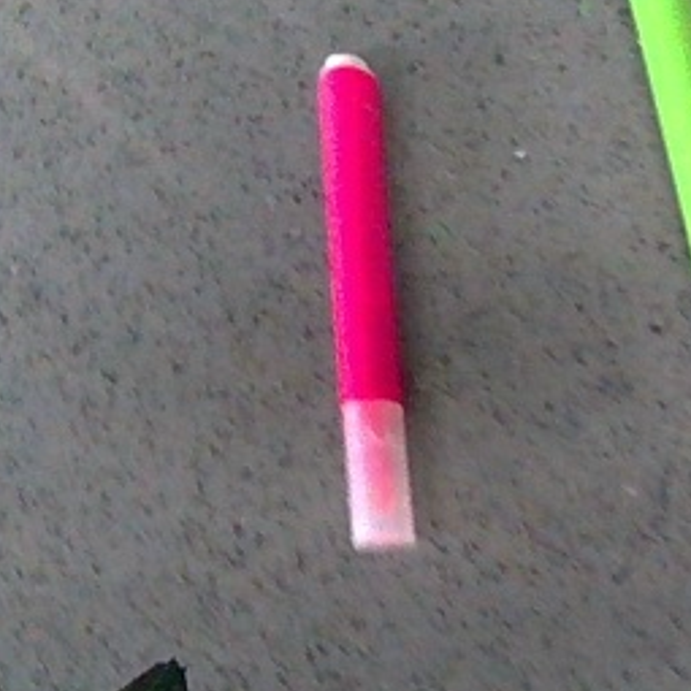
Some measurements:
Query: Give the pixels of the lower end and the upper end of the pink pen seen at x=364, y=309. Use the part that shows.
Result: x=383, y=548 and x=345, y=55
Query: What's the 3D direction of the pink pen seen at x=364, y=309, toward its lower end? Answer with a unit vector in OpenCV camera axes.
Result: x=0.06, y=0.94, z=-0.33
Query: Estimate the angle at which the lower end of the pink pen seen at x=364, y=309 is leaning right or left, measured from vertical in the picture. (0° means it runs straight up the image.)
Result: Right by 4 degrees
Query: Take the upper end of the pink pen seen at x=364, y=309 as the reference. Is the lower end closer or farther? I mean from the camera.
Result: Closer
